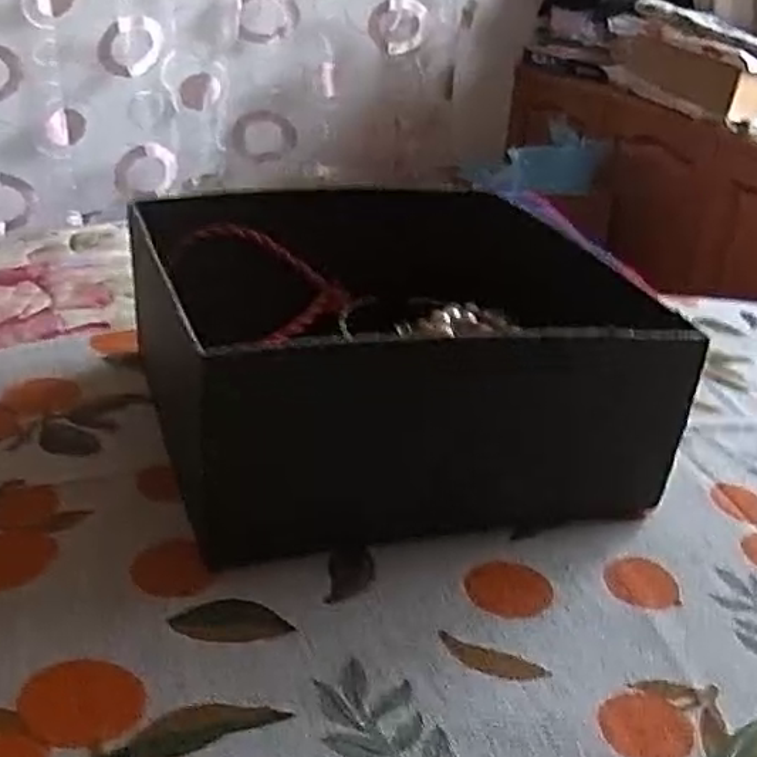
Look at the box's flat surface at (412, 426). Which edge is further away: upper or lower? lower
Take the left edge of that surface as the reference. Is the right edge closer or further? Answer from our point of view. further
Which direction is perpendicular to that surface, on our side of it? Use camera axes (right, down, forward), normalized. x=0.33, y=0.46, z=-0.82
